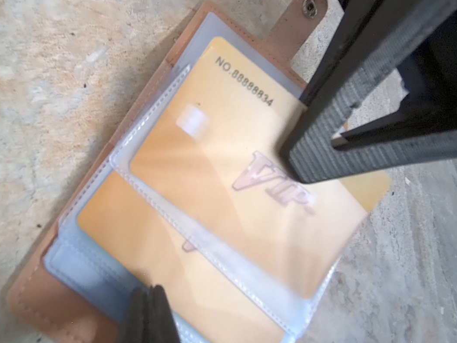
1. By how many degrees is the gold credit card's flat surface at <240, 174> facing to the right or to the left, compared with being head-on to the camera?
23° right
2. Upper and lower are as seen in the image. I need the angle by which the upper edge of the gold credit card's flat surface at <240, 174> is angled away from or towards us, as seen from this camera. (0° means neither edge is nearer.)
6° towards
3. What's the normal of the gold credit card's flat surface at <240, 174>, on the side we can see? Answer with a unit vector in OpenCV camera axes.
[0.36, 0.10, -0.93]
